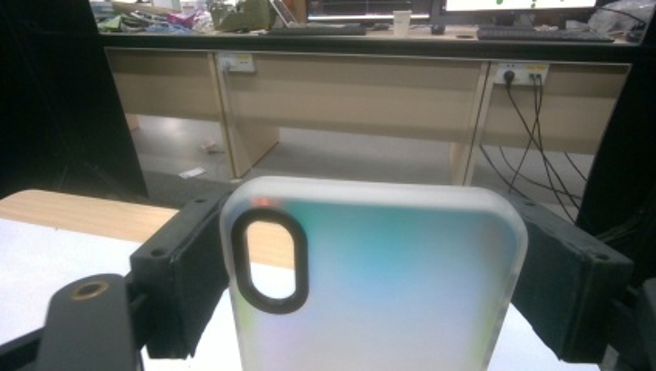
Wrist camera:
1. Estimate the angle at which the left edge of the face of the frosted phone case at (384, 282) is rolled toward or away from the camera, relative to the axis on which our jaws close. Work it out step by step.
Normal (right, down, forward): x=-0.08, y=0.37, z=-0.92
Line between the fingertips: x=1.00, y=0.01, z=0.01
Result: 5° away from the camera
